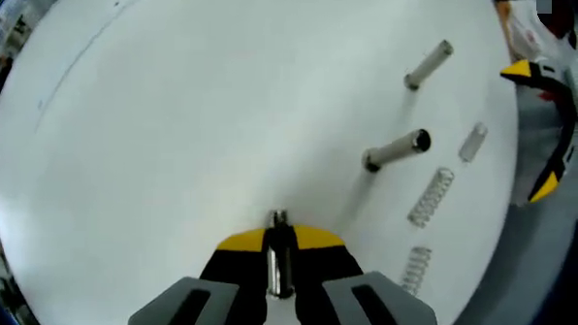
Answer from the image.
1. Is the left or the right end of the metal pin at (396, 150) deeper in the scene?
the left end
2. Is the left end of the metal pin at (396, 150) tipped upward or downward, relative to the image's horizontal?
downward
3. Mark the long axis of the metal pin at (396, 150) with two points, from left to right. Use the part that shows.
(362, 163) and (430, 136)
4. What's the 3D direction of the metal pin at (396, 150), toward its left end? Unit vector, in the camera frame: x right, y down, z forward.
(-0.06, 0.13, 0.99)
